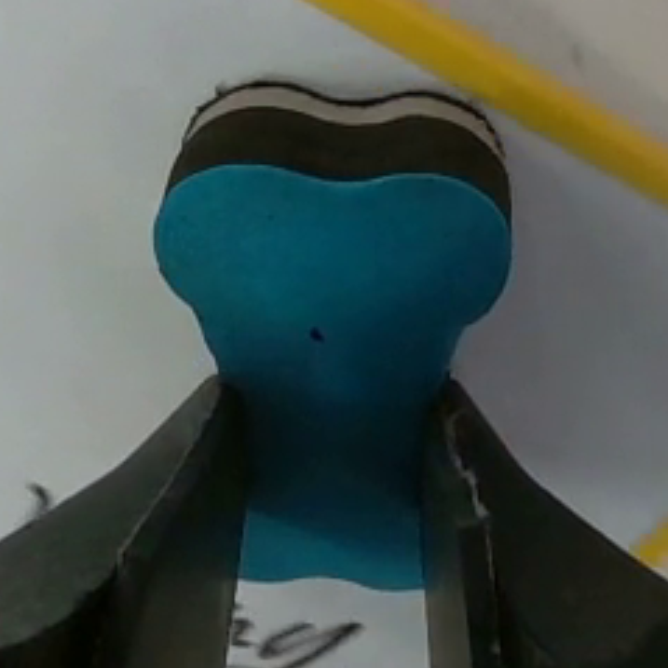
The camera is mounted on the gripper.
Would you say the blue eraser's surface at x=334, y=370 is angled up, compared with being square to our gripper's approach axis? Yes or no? Yes
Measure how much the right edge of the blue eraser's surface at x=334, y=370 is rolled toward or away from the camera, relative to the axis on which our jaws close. 0 degrees
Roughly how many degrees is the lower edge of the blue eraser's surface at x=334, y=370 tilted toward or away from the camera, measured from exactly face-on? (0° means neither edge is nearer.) Away by 42 degrees
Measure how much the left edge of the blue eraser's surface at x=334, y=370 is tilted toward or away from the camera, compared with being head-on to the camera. Away by 3 degrees
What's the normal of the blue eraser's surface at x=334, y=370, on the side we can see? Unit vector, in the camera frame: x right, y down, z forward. [-0.03, 0.65, -0.76]
